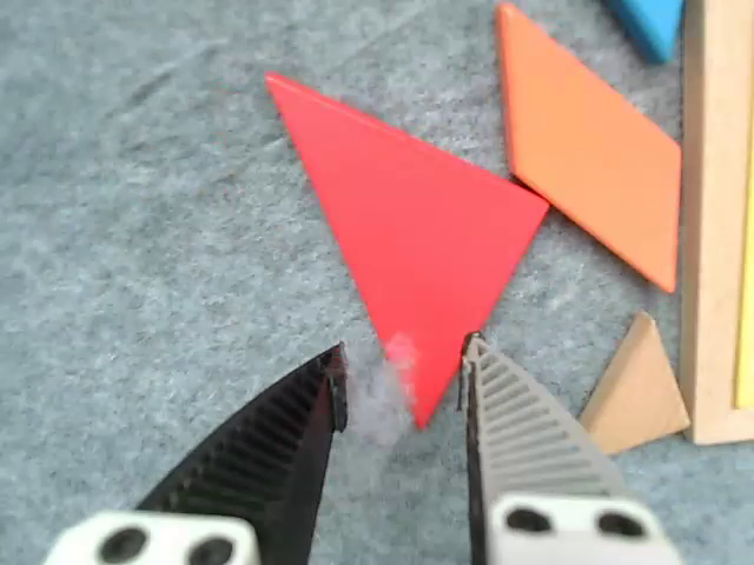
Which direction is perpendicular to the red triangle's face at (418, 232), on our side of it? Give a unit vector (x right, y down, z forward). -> (-0.07, 0.35, -0.93)
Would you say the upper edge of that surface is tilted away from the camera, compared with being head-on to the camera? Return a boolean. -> false
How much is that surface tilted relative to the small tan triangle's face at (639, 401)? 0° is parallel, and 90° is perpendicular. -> 6°
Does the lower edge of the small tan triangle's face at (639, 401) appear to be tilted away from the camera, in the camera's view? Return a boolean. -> true
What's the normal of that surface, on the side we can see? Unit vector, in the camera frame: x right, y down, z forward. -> (0.02, 0.31, -0.95)
